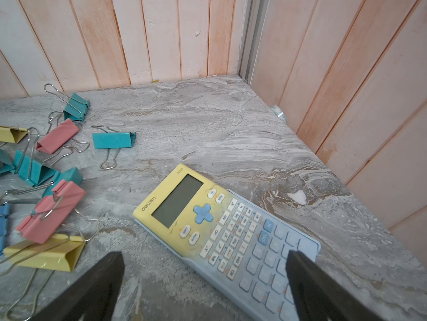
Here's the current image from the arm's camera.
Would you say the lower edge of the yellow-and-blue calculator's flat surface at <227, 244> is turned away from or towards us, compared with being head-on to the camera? Towards us.
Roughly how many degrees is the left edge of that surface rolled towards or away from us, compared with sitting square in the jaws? Towards us by 1°.
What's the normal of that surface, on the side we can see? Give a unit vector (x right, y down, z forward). [0.05, -0.69, -0.73]
